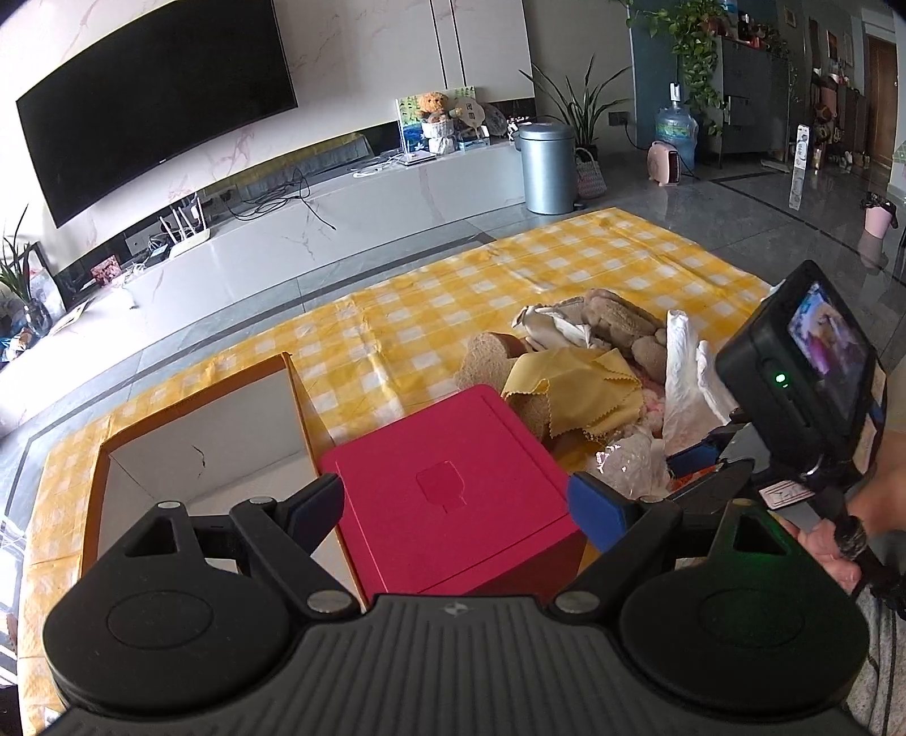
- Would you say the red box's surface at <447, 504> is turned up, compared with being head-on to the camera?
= yes
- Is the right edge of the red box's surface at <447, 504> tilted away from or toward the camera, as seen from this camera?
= toward
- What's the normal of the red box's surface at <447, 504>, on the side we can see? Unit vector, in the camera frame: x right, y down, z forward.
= [-0.15, -0.74, -0.65]
